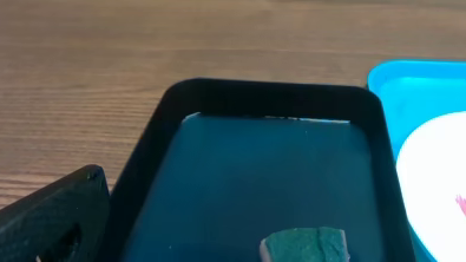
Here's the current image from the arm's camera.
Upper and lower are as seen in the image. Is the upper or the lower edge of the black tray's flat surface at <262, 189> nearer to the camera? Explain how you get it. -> Normal (right, down, forward): (-0.07, -0.73, -0.68)
Result: Lower
